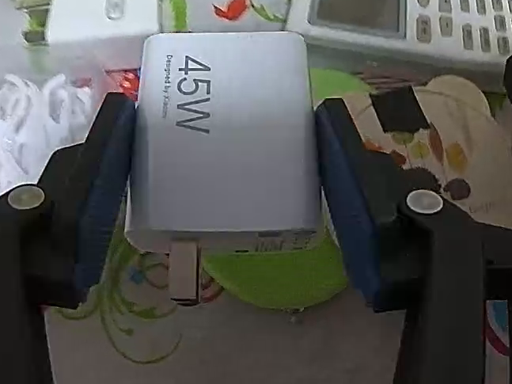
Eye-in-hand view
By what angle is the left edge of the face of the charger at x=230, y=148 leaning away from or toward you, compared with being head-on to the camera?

0 deg.

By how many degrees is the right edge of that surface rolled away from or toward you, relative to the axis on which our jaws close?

Toward me by 2 deg.

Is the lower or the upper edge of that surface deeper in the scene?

The upper edge.

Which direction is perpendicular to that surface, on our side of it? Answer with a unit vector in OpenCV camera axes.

x=0.04, y=-0.31, z=-0.95

